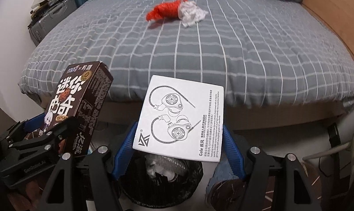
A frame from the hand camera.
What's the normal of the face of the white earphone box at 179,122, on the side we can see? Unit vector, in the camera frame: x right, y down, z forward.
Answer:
(0.07, -0.37, -0.93)
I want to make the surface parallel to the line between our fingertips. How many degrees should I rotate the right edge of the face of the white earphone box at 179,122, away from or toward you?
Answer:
turn it toward me by 5 degrees
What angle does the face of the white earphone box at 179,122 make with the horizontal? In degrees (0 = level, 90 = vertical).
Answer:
11 degrees
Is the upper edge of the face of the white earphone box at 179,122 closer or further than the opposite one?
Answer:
further
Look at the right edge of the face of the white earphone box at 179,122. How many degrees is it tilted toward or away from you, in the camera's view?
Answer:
away by 5 degrees
